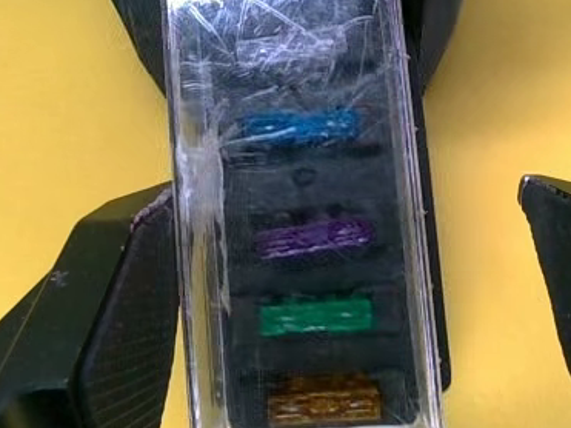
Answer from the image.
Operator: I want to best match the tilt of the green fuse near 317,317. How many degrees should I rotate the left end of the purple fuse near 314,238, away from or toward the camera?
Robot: turn it away from the camera by 3 degrees
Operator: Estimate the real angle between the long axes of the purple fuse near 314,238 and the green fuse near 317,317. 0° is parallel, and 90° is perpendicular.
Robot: 5 degrees
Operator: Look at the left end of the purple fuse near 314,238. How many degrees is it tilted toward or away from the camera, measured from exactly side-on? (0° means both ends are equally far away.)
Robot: away from the camera by 2 degrees
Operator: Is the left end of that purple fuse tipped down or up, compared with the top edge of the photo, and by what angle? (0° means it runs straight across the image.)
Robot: down by 9 degrees
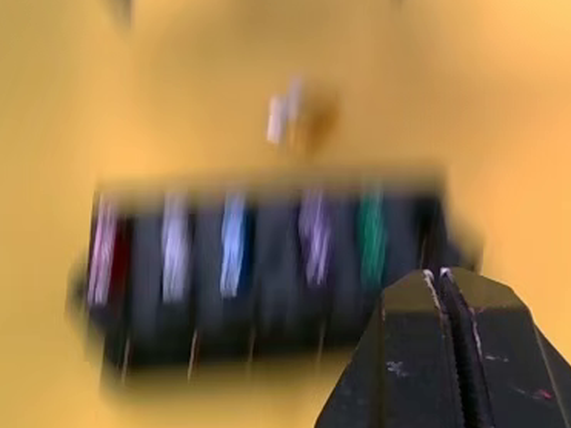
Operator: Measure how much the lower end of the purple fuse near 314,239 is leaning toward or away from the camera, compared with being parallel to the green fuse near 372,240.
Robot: 0 degrees
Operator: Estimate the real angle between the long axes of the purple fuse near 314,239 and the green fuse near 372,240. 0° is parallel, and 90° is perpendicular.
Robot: 3 degrees
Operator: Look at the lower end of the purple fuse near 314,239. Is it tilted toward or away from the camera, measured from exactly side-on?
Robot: toward the camera
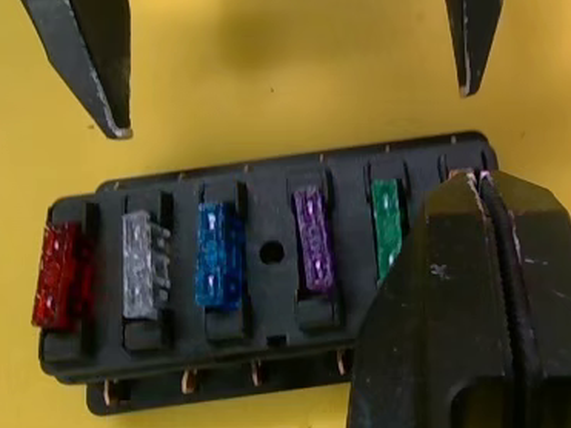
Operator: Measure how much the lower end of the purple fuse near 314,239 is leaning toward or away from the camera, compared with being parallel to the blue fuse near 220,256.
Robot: away from the camera by 2 degrees
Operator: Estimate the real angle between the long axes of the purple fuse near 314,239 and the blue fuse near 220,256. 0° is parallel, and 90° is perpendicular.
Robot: 9 degrees
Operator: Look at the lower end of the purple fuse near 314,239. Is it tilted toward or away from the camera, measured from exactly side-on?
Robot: toward the camera
